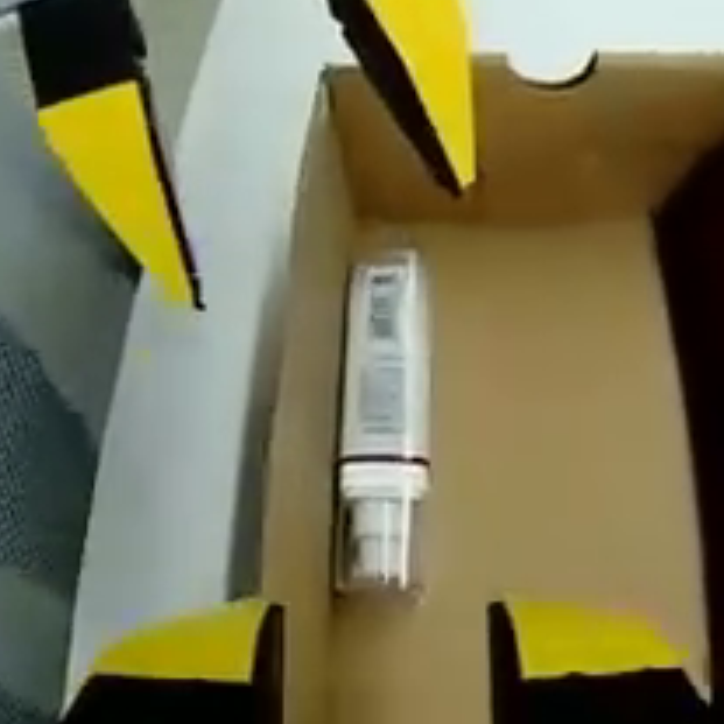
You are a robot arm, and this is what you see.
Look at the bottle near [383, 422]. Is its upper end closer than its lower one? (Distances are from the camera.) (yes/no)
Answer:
no
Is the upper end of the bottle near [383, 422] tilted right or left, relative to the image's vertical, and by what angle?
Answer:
right by 2°
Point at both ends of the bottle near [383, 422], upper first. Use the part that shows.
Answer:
[388, 252] and [377, 591]
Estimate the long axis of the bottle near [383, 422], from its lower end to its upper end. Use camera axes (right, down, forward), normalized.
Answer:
(0.04, -0.92, 0.39)
